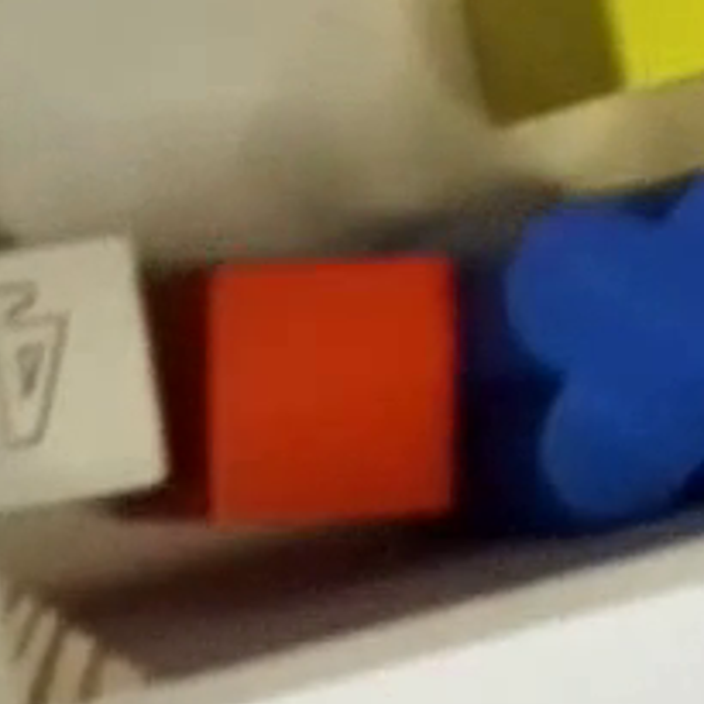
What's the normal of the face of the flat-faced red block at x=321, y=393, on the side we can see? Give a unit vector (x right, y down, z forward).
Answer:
[0.42, -0.04, -0.91]
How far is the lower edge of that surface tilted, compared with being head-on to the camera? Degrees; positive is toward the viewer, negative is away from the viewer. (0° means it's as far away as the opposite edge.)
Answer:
2
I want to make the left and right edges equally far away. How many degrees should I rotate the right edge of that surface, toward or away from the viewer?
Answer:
turn it 24° toward the viewer
